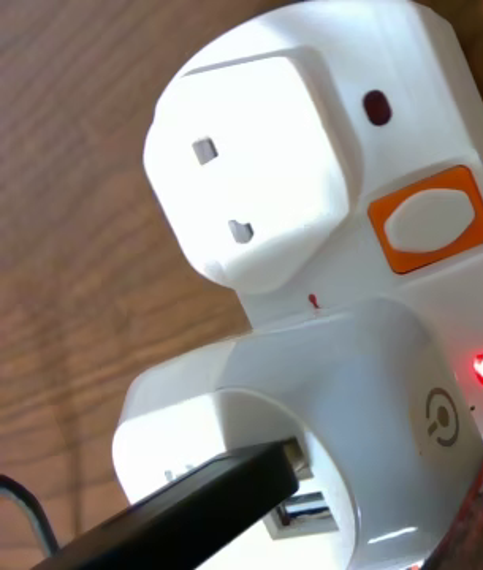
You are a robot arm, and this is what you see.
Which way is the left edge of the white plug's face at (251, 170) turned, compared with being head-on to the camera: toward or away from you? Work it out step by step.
Normal (right, down, forward): [-0.71, 0.20, -0.67]
Result: away
